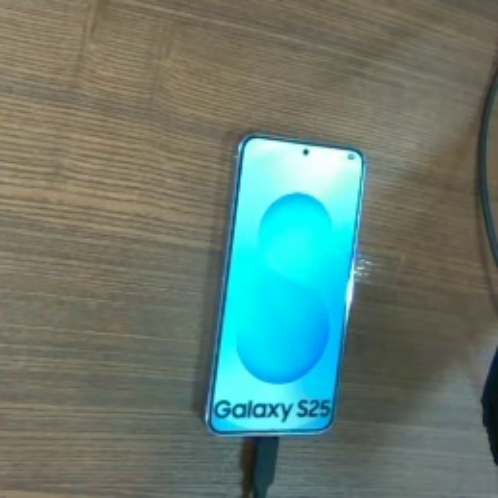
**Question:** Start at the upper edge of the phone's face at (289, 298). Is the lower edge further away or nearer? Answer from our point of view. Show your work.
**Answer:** Normal (right, down, forward): x=0.38, y=0.16, z=-0.91
Result: Further away.

